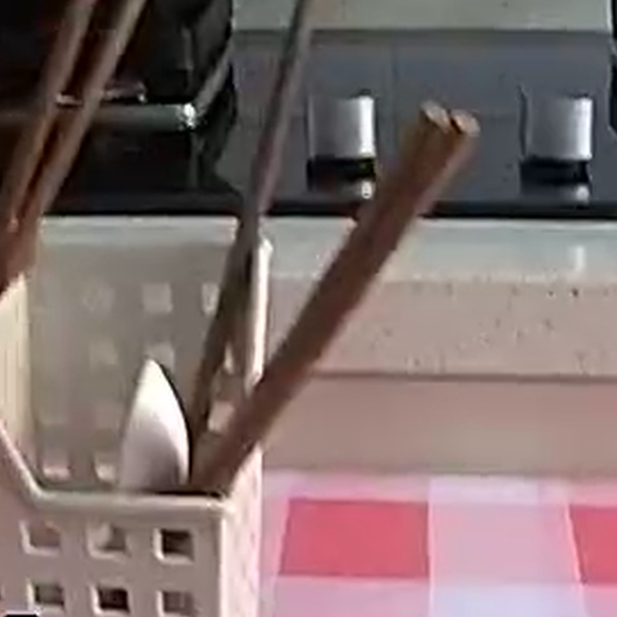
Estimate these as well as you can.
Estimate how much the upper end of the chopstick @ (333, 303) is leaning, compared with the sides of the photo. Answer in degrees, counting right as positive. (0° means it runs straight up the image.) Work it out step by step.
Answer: Ends: upper (460, 108); lower (201, 495)
Result: 34
